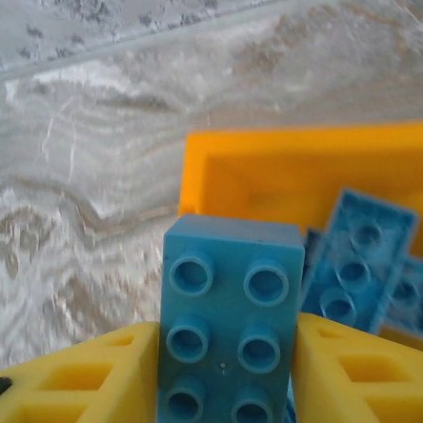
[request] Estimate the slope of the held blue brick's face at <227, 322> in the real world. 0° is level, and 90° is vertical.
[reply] 25°
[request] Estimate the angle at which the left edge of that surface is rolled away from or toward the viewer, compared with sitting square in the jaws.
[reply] Away by 4°
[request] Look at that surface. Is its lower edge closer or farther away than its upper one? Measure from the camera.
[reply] Farther away
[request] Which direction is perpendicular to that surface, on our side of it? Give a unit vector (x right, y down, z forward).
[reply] x=-0.10, y=0.18, z=-0.98
